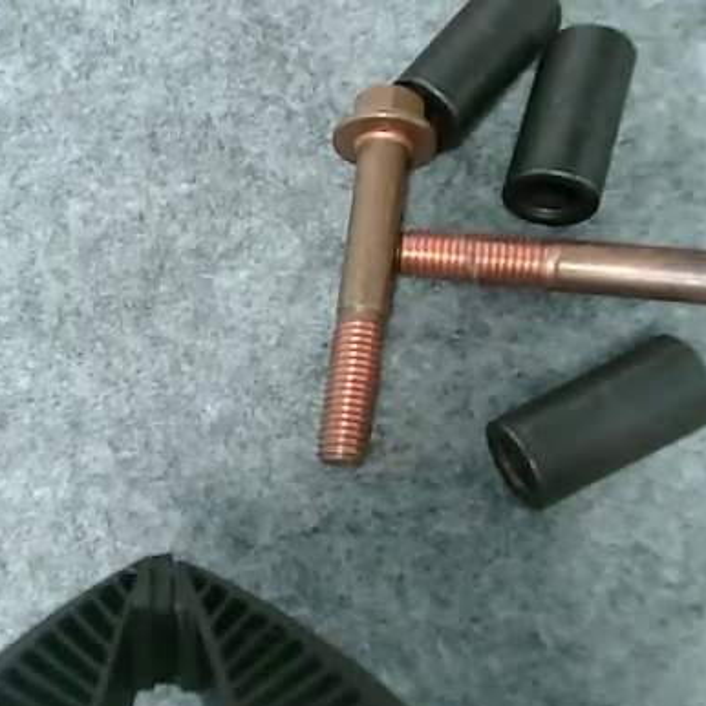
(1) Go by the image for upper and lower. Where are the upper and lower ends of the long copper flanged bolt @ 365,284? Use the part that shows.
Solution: 392,85 and 340,465
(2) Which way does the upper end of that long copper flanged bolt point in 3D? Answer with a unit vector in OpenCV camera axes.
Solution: [0.12, -0.95, 0.27]
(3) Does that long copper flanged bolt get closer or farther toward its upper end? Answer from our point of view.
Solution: Farther.
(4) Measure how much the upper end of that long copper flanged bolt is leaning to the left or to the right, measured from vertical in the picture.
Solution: To the right by 8 degrees.
